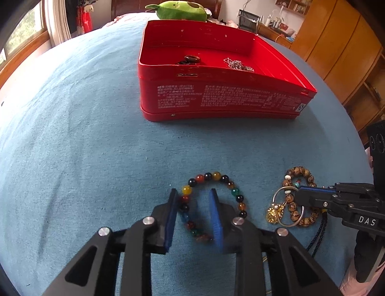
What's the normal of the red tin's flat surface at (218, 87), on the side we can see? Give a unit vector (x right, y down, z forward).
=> (0.20, 0.85, -0.49)
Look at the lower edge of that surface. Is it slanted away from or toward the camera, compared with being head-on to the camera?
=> Away
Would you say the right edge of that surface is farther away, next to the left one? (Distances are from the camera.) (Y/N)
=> Y
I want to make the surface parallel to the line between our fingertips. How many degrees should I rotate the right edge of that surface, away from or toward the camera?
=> Turn it 12° toward the camera
